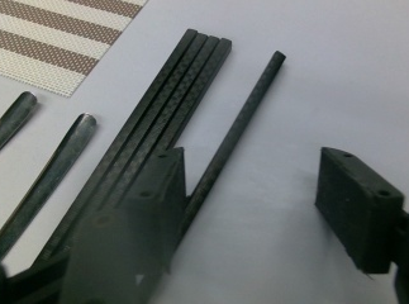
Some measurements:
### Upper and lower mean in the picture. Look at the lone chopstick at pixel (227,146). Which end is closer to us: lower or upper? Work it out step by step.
Ends: upper (280,52); lower (174,240)
Axis, lower to upper (right, down, forward): x=0.48, y=-0.81, z=0.34
Result: Lower

